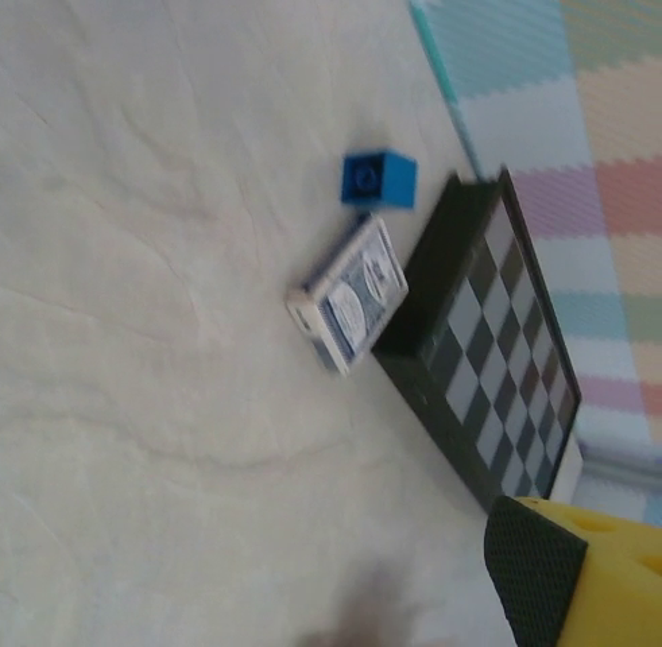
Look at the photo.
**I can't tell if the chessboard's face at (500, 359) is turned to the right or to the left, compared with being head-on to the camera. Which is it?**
To the right

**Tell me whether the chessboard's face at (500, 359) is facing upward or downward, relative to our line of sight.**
Downward

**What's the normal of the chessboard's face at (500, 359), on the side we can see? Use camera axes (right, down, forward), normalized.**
x=0.79, y=0.10, z=-0.60

